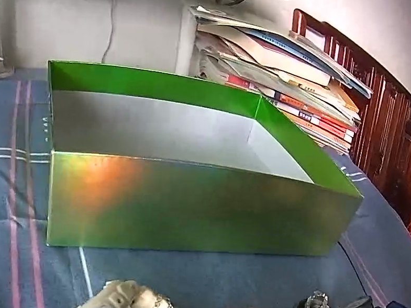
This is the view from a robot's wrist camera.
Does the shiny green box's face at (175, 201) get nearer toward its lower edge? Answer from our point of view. no
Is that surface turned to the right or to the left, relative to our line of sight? right
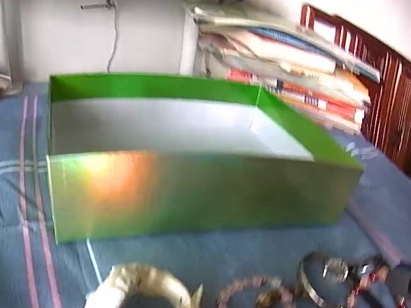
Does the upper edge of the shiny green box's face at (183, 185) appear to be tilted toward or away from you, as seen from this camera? toward
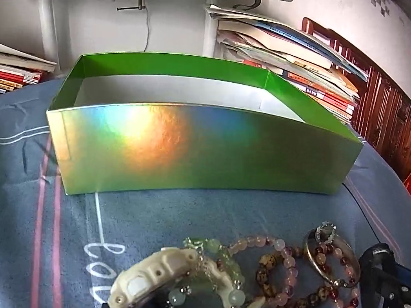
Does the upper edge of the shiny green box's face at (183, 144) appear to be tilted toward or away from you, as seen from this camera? toward
